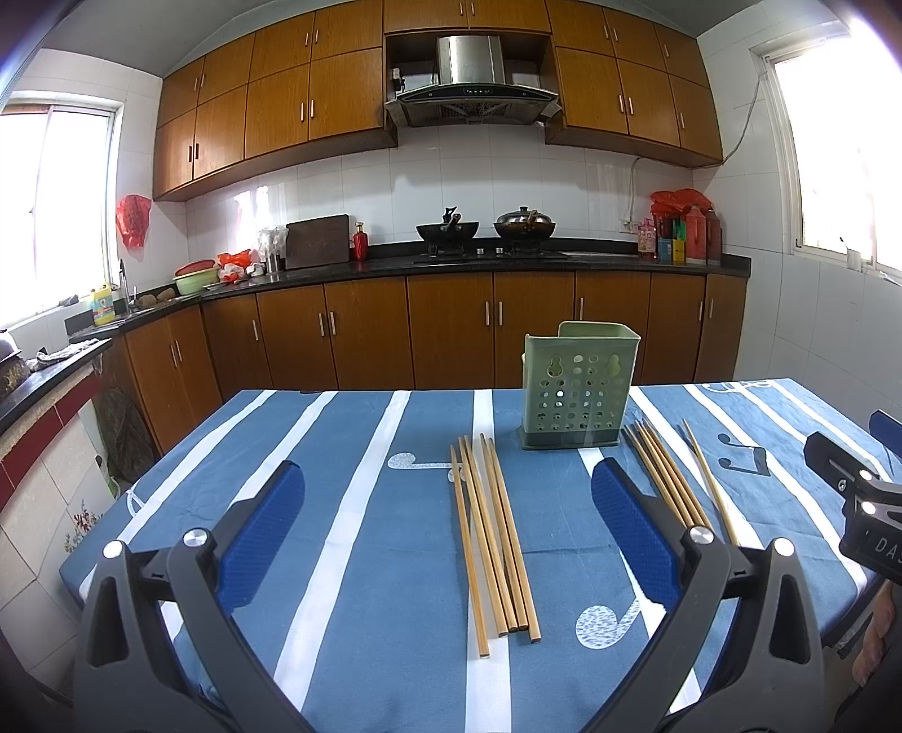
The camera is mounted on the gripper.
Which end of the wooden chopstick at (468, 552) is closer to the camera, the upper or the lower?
Lower

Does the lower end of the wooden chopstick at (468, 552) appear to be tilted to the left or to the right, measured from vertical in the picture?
Right

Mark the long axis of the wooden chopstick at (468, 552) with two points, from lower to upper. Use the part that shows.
(485, 656) and (451, 445)

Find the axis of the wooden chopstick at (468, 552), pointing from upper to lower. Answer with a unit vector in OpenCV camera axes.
x=0.08, y=0.37, z=-0.93

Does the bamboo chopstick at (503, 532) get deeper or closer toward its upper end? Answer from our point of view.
Deeper

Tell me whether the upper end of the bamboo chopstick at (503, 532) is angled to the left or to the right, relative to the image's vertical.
Left

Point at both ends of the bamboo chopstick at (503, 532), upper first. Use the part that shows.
(482, 433) and (522, 629)

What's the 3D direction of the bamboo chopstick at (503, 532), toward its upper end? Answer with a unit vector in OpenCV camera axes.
x=-0.03, y=-0.34, z=0.94

